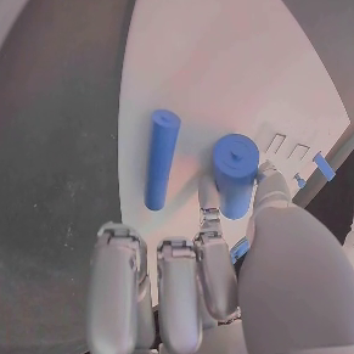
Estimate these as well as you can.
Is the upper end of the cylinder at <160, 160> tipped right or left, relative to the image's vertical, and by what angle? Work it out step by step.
Ends: upper <170, 111>; lower <152, 210>
Result: 10° right
